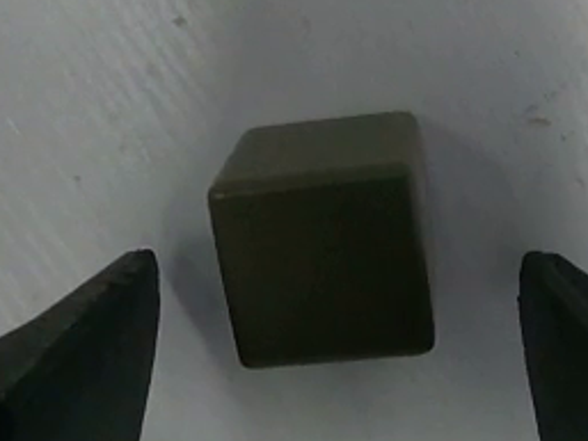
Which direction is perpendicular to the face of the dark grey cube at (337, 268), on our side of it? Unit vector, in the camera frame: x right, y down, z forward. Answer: x=-0.14, y=0.38, z=-0.91
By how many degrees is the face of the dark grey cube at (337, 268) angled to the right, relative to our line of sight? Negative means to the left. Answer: -6
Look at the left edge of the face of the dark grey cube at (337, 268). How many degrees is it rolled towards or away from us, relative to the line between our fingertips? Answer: Away by 4 deg
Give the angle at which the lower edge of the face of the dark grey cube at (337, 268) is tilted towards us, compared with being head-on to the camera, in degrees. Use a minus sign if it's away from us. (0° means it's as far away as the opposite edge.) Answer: -25
